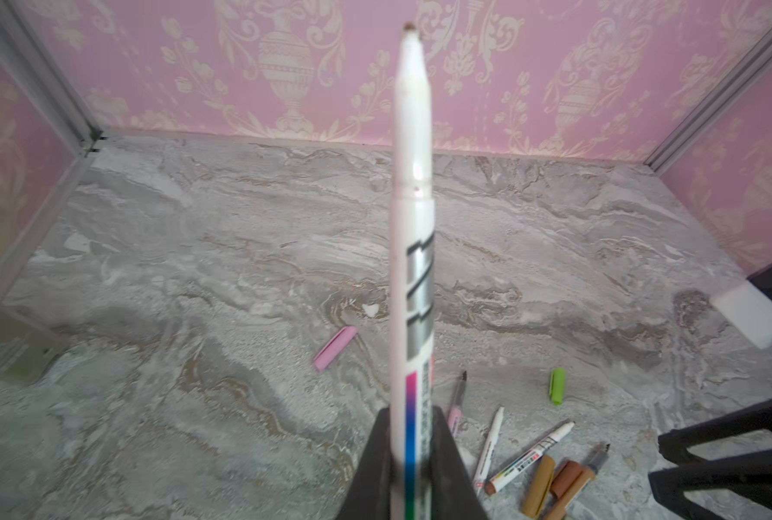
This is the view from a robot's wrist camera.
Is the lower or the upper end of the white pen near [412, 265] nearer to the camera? The upper end.
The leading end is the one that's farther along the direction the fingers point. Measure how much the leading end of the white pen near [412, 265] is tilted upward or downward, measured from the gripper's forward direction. Upward by 73 degrees.
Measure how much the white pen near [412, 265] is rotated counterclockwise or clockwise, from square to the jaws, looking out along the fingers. 0 degrees.
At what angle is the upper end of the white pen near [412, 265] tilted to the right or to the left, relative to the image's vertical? 0 degrees.
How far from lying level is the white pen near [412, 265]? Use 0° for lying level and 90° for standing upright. 45 degrees.
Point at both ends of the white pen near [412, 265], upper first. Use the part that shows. [413, 23] and [410, 519]
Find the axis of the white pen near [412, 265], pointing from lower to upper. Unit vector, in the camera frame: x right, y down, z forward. (-0.01, -0.98, -0.18)
